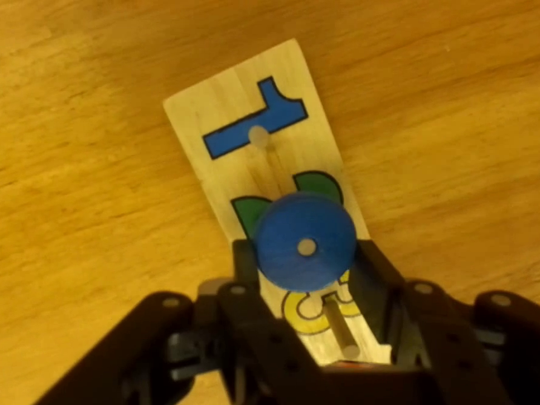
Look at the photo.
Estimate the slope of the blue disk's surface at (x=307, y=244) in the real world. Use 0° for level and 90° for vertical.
13°.

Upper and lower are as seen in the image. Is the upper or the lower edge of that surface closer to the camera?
Upper.

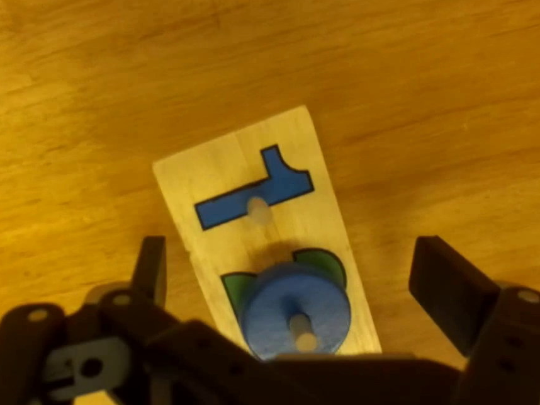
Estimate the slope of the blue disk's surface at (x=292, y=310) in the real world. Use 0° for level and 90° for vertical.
3°.

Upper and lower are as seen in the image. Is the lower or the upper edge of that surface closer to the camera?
Upper.

